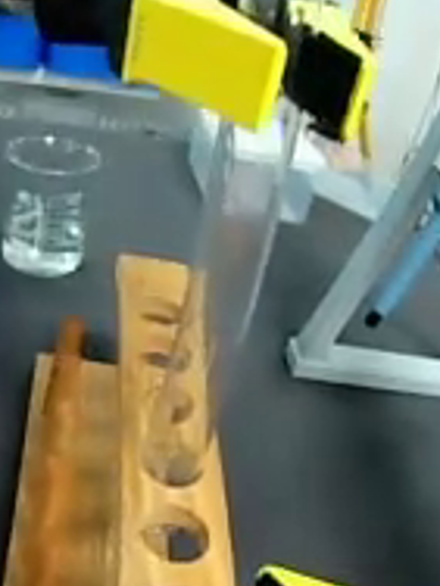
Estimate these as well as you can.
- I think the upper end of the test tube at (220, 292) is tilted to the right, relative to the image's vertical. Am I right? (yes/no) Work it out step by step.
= Ends: upper (269, 99); lower (160, 482)
Result: yes
